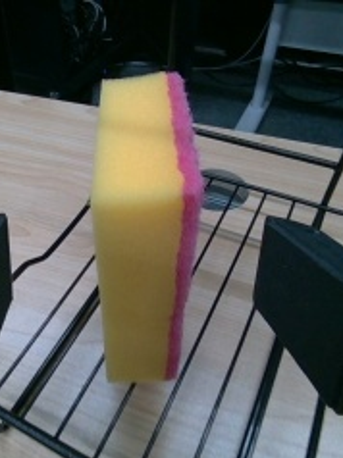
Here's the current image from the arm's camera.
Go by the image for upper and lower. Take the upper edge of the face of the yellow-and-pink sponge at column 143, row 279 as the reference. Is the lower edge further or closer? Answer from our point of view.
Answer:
further
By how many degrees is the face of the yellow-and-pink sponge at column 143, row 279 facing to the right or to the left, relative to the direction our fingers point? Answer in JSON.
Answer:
{"direction": "left", "degrees": 5}
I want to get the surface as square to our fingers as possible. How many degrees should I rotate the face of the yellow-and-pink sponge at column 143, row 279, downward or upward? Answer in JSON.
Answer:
{"turn": "up", "degrees": 28}
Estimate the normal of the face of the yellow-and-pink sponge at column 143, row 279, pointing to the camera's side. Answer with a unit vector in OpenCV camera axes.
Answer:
[0.05, 0.70, -0.71]
